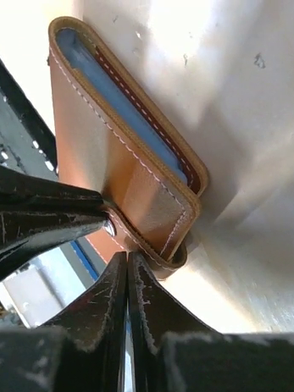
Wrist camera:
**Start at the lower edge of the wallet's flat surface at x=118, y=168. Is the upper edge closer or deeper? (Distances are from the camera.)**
closer

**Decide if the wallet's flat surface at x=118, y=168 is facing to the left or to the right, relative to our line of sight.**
to the left

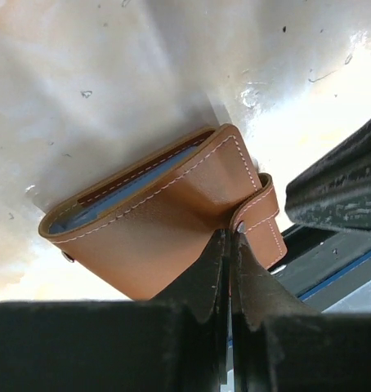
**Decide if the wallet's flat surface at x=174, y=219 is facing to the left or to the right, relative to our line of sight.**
to the right

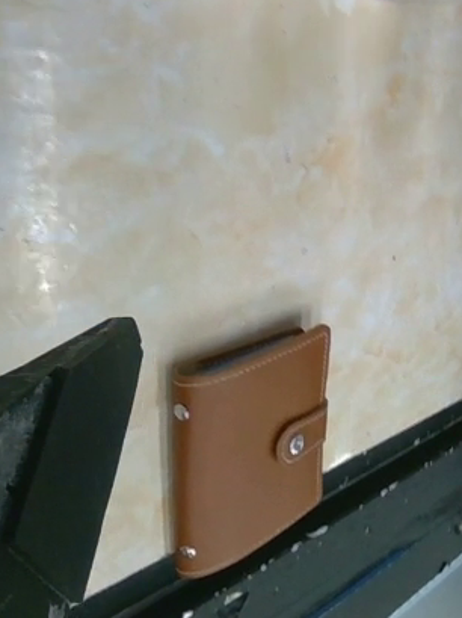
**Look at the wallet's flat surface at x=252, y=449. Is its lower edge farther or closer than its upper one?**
farther

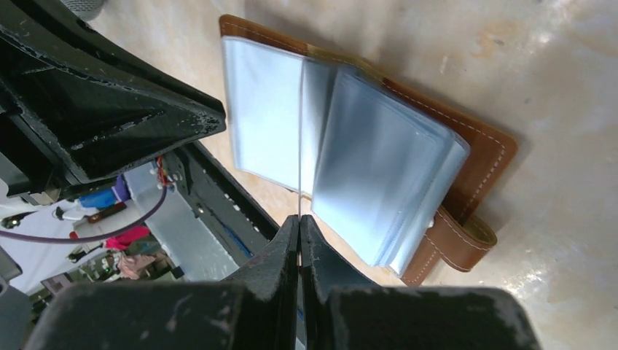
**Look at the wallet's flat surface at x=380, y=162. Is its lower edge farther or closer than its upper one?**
farther

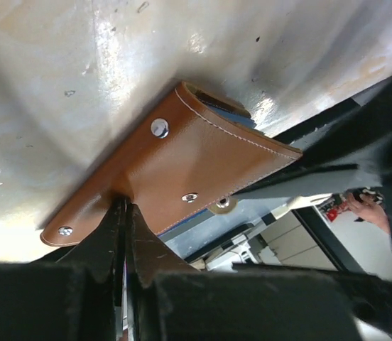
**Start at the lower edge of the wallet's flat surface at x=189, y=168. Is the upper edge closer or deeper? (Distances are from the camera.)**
closer

